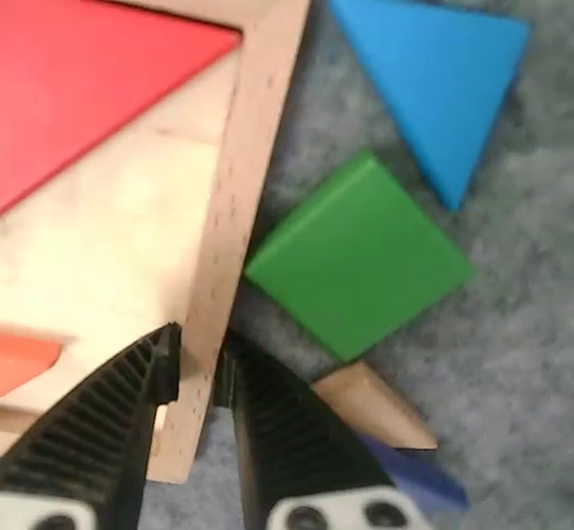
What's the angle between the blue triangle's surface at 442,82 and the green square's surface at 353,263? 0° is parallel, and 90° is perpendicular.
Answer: 3 degrees.
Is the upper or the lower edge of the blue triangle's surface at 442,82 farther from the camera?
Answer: Lower.
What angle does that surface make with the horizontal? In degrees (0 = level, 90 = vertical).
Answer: 3 degrees.
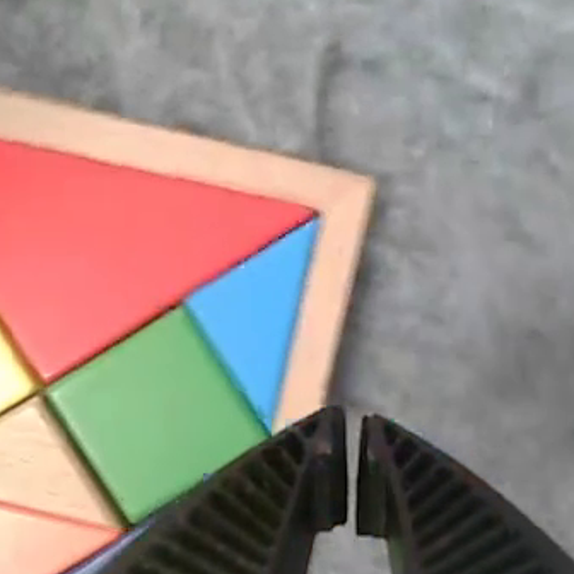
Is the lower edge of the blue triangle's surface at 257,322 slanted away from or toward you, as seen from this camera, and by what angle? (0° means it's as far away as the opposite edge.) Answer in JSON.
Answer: {"direction": "away", "degrees": 5}
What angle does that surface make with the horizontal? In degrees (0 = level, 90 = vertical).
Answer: 2 degrees.
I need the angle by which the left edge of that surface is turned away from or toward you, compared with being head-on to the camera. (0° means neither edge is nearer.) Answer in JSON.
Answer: {"direction": "away", "degrees": 7}
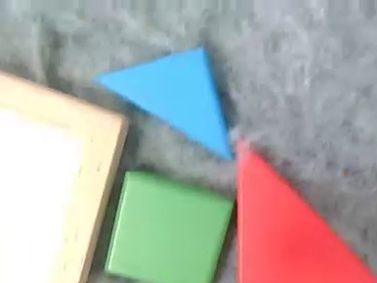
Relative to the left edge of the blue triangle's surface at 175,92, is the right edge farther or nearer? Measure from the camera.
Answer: Nearer.
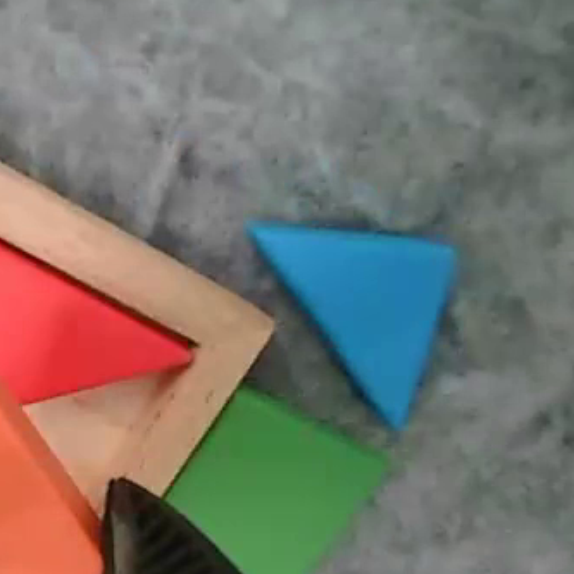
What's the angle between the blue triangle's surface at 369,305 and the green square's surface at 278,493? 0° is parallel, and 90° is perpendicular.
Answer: 1 degree.
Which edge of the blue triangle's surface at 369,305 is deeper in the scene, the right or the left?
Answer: Right.
